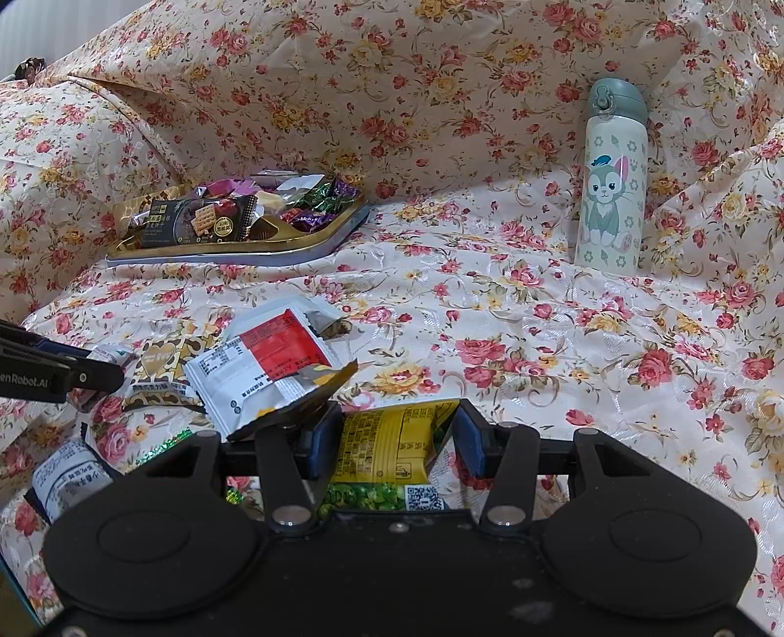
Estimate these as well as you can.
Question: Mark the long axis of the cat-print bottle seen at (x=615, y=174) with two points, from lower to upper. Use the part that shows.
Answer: (x=603, y=270) and (x=617, y=79)

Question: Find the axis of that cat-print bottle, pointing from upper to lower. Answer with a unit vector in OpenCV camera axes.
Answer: (-0.09, 0.95, 0.29)

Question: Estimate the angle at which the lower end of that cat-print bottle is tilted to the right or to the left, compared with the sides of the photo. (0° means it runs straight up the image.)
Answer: left by 4 degrees

